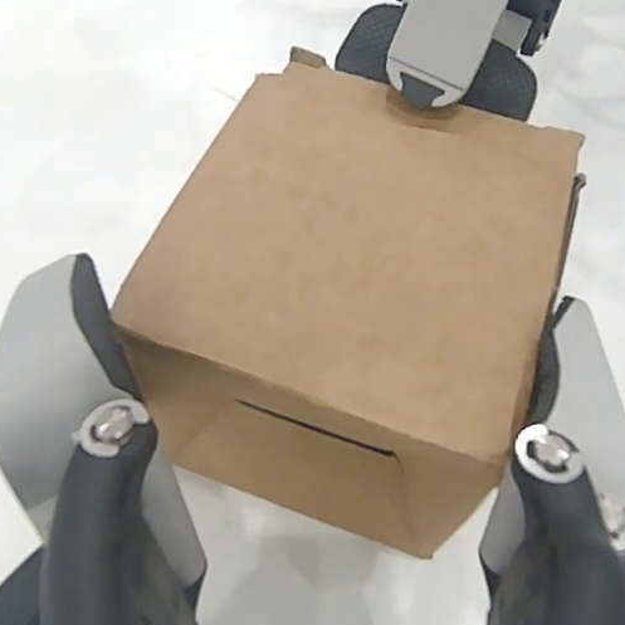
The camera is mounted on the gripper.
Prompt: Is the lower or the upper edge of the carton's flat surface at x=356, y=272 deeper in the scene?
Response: upper

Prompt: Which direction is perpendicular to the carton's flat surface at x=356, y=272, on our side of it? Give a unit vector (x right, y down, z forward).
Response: x=0.04, y=-0.54, z=-0.84

